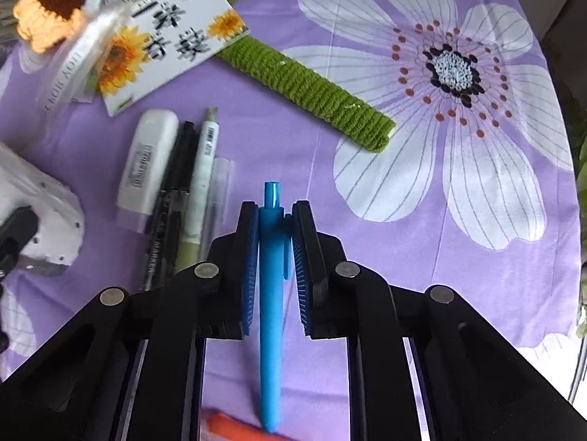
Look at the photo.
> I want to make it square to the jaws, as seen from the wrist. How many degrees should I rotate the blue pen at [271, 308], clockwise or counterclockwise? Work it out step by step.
Ends: upper [274, 181]; lower [269, 431]
Axis, lower to upper (right, down, forward): x=0.02, y=-0.99, z=-0.11
Fingers: x=-0.06, y=-0.52, z=0.85
Result: Turn it 1° CCW.
